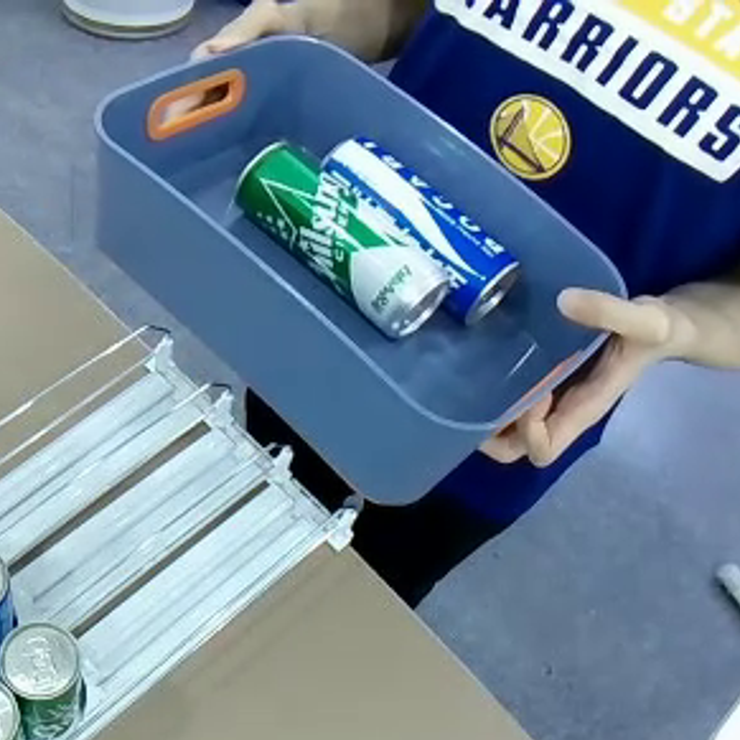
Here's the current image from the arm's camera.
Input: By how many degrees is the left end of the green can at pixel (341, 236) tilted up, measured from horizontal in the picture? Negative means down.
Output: 40
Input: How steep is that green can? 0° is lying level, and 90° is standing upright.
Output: 1 degree.
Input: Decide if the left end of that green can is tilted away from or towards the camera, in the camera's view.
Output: Away.
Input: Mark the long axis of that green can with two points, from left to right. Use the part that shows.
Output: (249, 163) and (430, 313)
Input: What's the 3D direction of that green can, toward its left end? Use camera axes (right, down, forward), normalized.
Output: x=-0.72, y=-0.66, z=0.22
